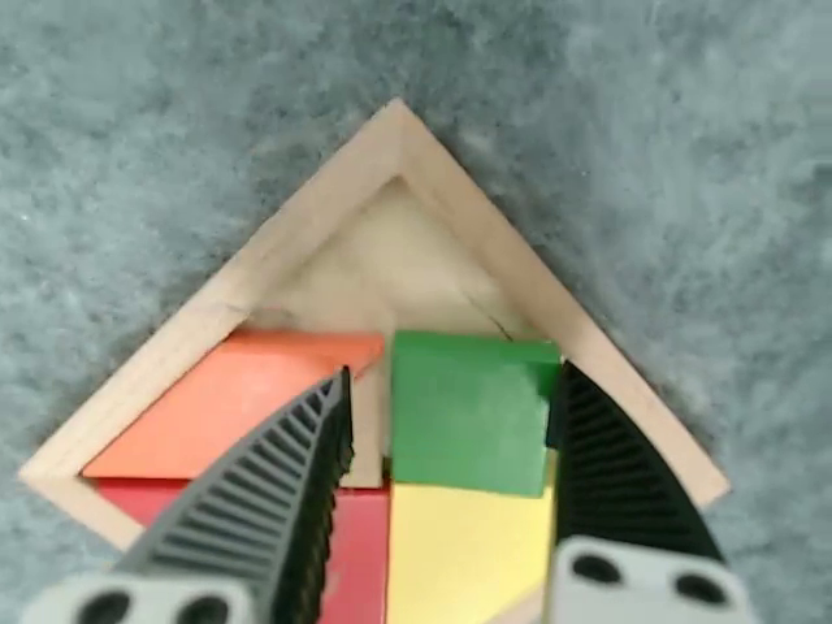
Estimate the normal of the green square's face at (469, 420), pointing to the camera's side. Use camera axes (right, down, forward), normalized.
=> x=0.00, y=0.35, z=-0.94
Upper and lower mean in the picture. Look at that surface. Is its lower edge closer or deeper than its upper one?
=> deeper
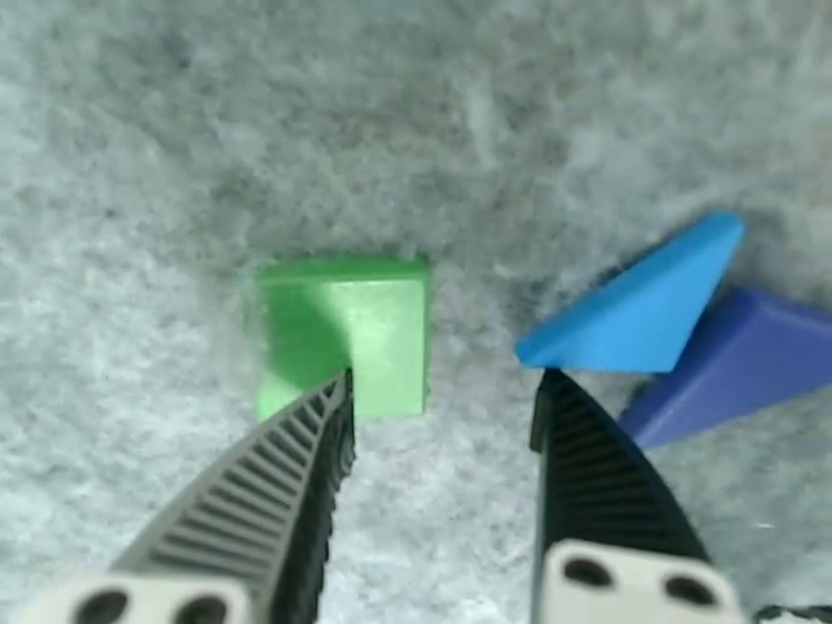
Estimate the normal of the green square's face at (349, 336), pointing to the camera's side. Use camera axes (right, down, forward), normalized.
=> x=0.08, y=0.56, z=-0.82
